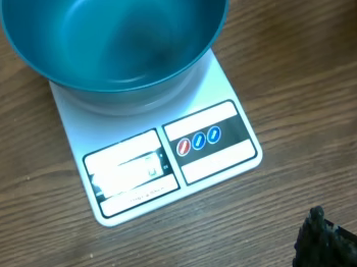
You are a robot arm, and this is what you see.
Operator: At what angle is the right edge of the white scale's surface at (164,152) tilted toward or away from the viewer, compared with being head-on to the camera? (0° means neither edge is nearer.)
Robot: 4 degrees away
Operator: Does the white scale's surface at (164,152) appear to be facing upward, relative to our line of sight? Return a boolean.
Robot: true
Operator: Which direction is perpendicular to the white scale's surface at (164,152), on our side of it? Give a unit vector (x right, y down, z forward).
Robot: [0.11, -0.20, -0.97]
